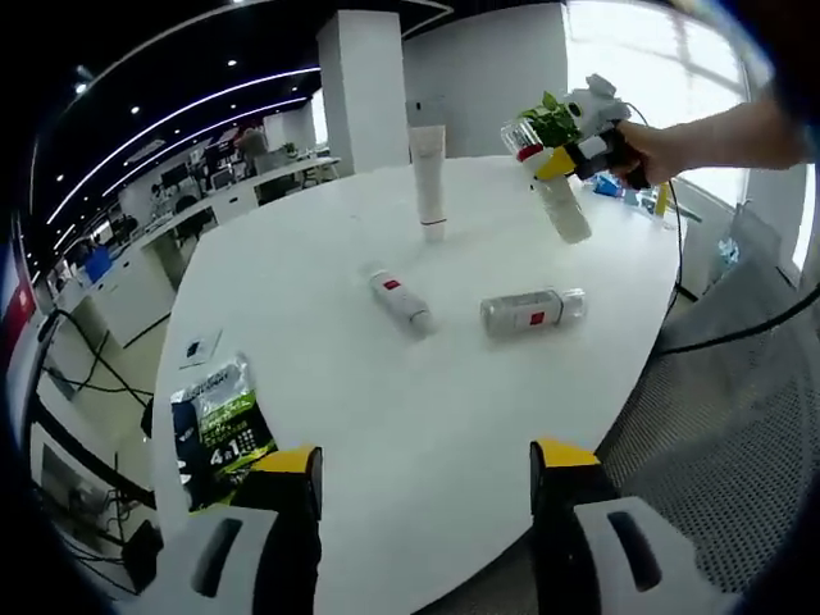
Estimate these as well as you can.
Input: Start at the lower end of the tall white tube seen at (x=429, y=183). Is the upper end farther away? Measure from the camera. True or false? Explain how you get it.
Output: Ends: upper (x=424, y=127); lower (x=433, y=241)
Axis, lower to upper (right, down, forward): [-0.11, -0.80, -0.59]
Result: false
